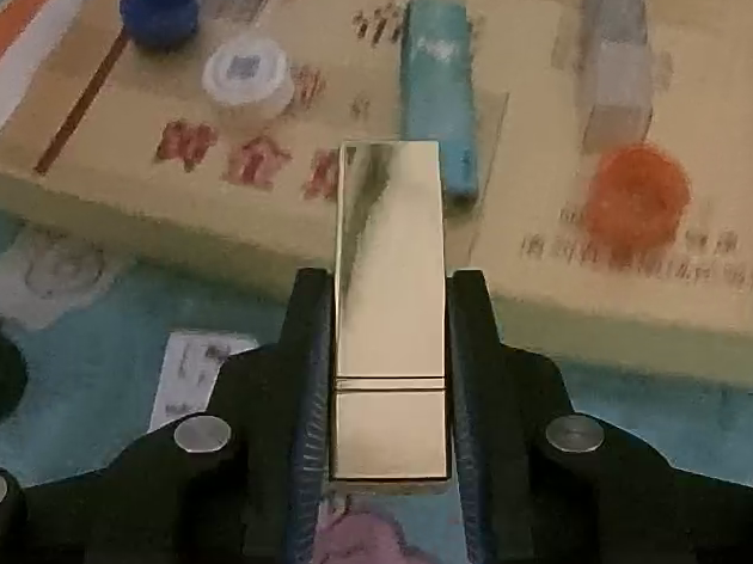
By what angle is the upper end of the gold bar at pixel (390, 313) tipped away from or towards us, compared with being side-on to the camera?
away by 14 degrees
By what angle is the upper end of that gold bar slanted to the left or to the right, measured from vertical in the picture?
right by 2 degrees
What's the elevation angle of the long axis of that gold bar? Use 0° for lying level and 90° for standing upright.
13 degrees
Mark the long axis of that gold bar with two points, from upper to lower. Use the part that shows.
(398, 140) and (383, 486)
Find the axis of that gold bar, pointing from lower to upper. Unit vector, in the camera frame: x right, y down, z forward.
(0.05, -0.96, 0.27)
